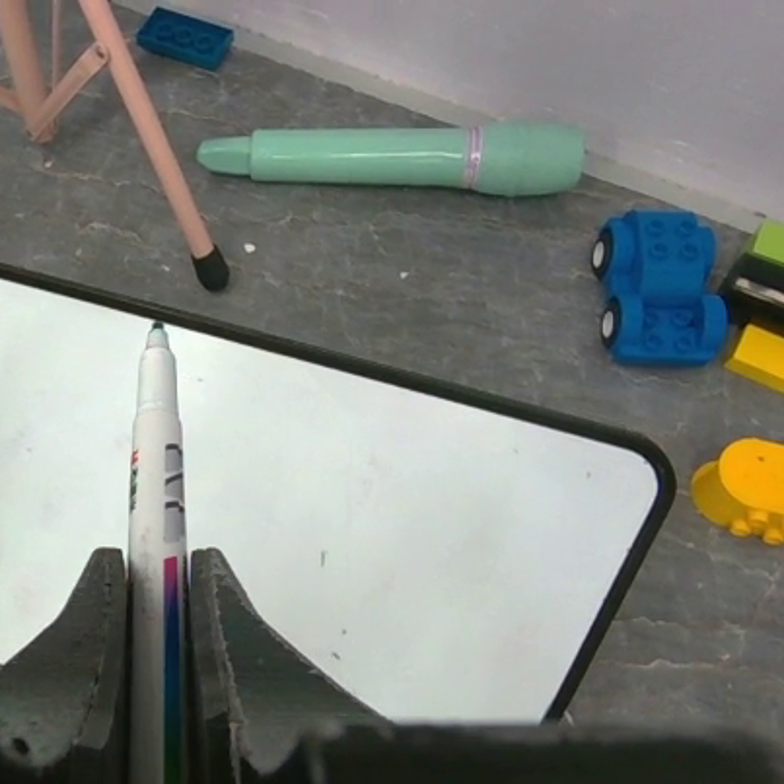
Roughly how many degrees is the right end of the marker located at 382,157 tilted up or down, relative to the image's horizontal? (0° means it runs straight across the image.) Down by 1°
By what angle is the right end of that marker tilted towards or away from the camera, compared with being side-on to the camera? 0°
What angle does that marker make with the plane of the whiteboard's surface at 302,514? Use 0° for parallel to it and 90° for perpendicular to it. 7°
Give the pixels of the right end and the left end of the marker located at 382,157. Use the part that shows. 583,161 and 197,154
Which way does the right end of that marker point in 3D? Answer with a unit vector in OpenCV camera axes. x=1.00, y=0.08, z=0.04
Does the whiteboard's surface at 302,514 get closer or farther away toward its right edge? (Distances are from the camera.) Closer
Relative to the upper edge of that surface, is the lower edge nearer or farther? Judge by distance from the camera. Farther
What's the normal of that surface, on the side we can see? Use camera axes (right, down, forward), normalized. x=-0.11, y=0.34, z=-0.94
